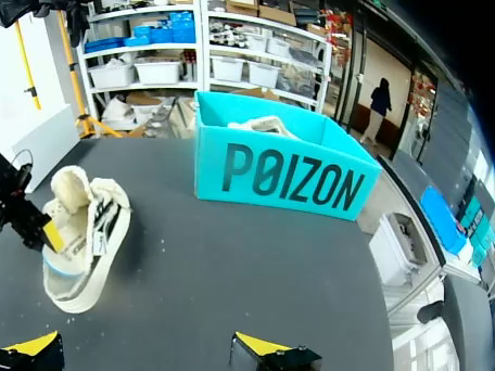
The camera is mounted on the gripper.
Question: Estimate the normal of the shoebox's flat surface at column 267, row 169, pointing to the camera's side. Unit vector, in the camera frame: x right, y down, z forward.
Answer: (0.13, 0.56, -0.82)

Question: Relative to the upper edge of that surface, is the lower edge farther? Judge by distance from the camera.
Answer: yes

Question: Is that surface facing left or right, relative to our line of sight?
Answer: right

